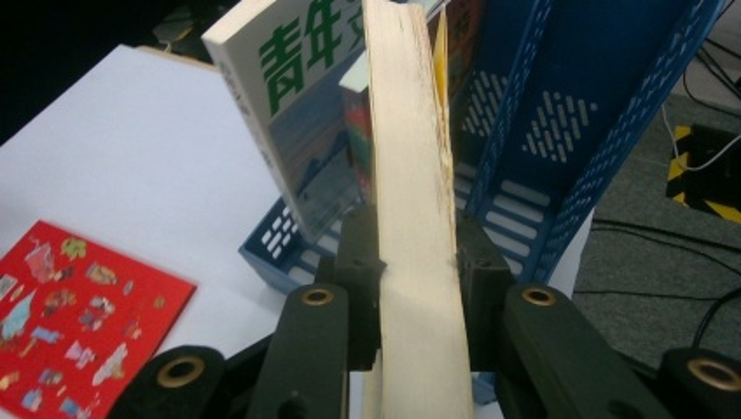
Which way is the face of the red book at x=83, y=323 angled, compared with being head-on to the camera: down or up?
Up

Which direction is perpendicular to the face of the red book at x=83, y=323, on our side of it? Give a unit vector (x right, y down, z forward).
[-0.07, -0.50, -0.86]

